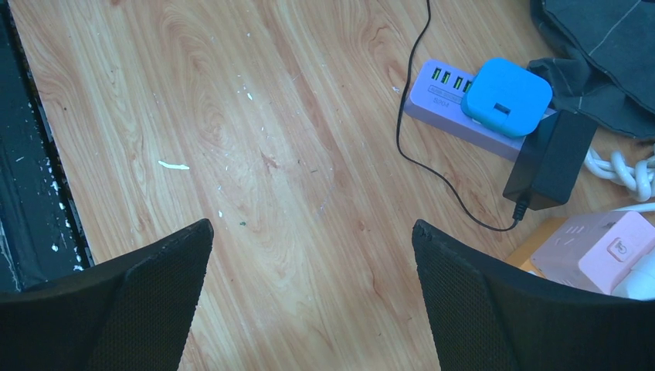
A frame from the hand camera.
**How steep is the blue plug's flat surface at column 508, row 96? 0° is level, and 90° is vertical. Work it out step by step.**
Normal (right, down, forward): (-0.07, -0.09, -0.99)
Up: (-0.04, -0.13, -0.99)
Result: 3 deg

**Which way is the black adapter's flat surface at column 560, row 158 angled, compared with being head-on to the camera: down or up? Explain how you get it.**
Normal (right, down, forward): (-0.07, -0.13, -0.99)
Result: up

